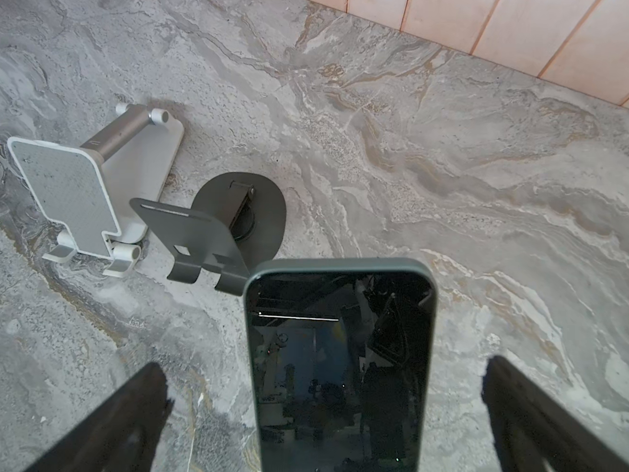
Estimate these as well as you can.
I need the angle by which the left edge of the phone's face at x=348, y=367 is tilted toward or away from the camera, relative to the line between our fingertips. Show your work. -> Normal (right, down, forward): [0.06, 0.42, -0.91]
Line between the fingertips: [1.00, 0.00, -0.02]
Result: Toward the camera by 4 degrees.
